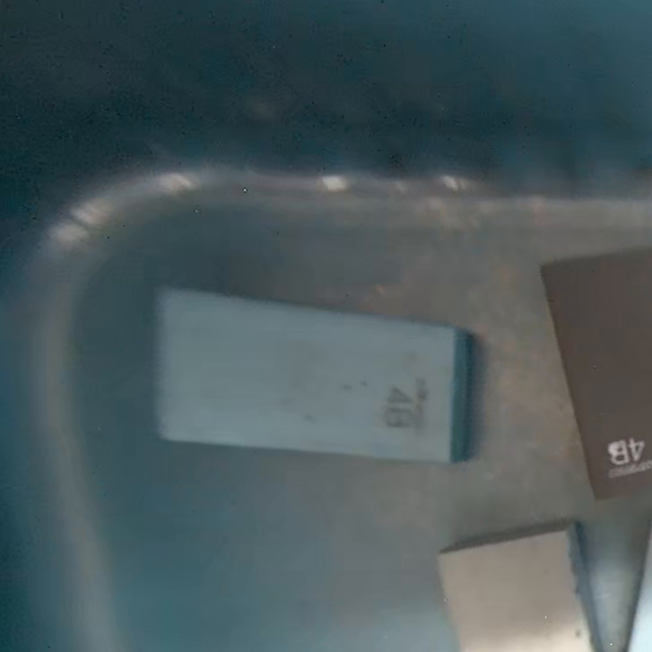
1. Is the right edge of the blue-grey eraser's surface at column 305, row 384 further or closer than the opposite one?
closer
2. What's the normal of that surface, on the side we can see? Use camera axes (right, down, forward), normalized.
(-0.42, -0.05, -0.90)
